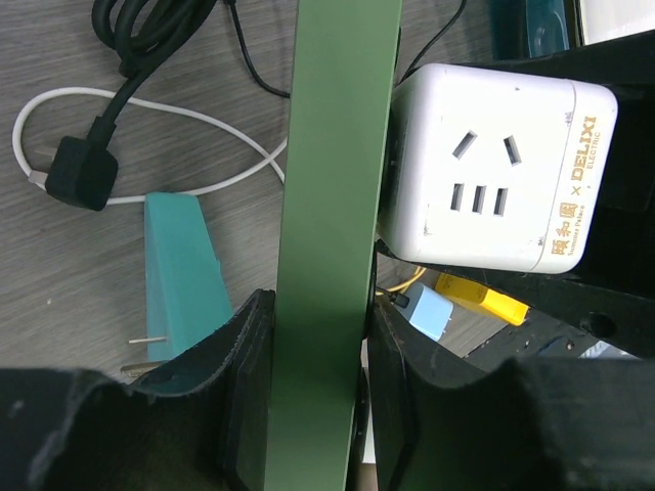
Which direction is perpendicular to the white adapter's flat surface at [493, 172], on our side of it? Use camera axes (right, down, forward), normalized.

(0.08, 0.22, -0.97)

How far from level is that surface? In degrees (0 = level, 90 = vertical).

24°.

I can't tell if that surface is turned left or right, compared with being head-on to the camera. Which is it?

Right.

